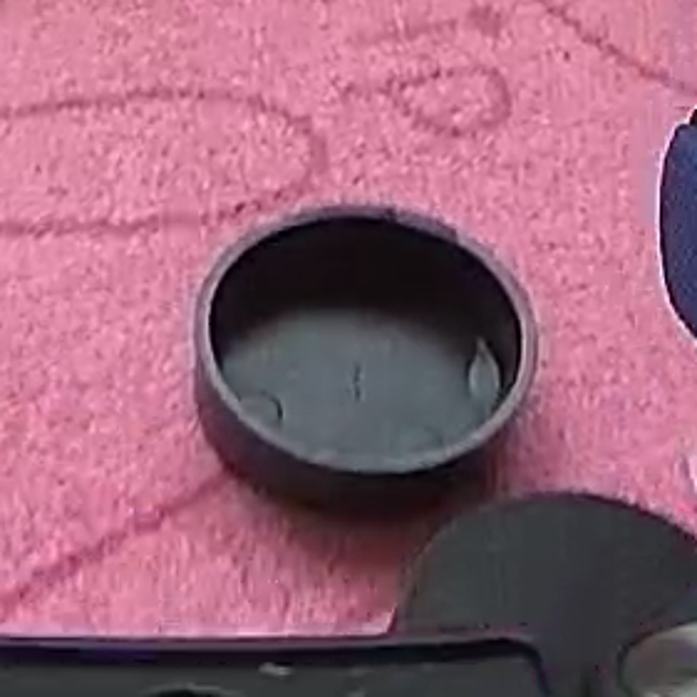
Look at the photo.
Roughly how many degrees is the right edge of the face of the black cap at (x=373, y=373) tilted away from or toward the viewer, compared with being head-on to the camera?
5° away from the viewer
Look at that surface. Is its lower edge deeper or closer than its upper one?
closer
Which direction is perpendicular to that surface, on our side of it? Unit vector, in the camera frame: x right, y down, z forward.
(0.06, -0.54, -0.84)
